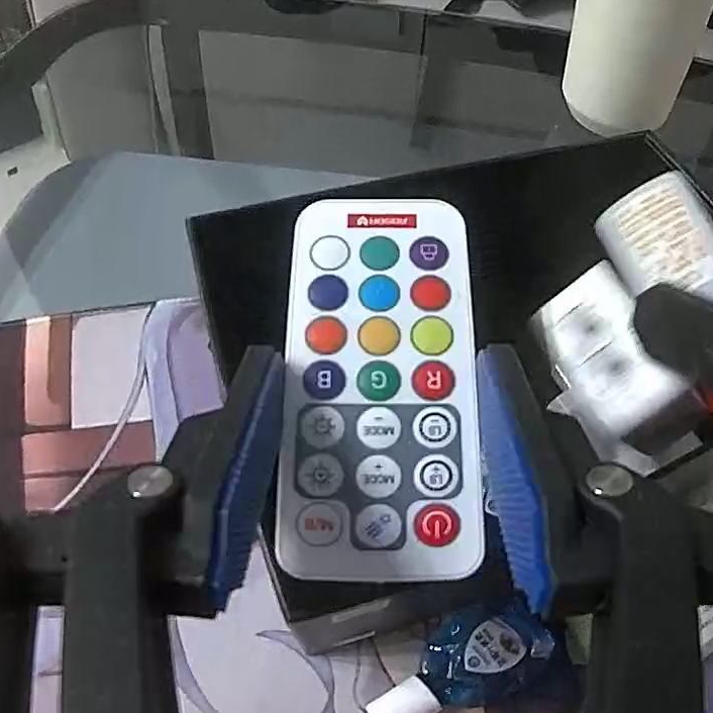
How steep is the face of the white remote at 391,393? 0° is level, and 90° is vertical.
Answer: 18 degrees
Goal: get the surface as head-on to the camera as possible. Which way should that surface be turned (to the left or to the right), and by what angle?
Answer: 0 degrees
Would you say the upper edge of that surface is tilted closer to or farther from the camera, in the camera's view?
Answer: farther from the camera
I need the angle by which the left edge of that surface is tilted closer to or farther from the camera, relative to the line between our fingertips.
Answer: 1 degree farther from the camera
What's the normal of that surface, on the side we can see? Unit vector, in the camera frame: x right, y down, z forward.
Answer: (-0.04, -0.33, -0.94)
